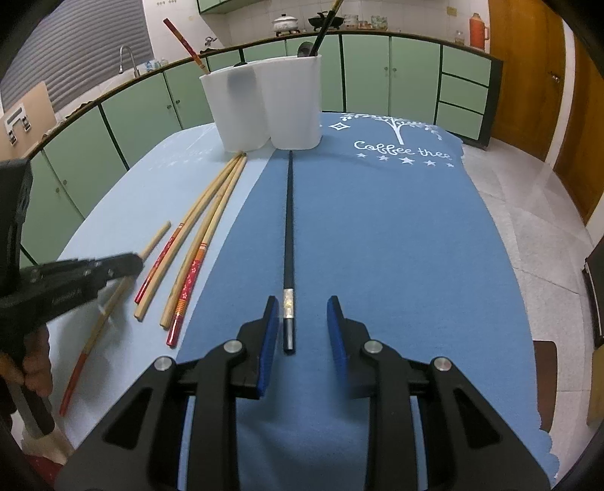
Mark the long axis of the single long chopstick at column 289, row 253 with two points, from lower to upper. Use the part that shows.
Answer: column 289, row 354 and column 290, row 151
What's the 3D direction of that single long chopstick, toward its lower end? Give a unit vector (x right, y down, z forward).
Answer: x=0.03, y=0.75, z=-0.66
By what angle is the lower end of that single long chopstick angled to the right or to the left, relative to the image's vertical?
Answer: 0 degrees
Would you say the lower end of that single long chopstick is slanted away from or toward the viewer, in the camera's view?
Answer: Toward
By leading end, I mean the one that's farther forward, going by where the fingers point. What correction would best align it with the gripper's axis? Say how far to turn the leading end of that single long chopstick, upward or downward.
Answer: Turn it down by 34 degrees
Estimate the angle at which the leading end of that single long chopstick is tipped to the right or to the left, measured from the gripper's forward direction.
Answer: Left by 2 degrees
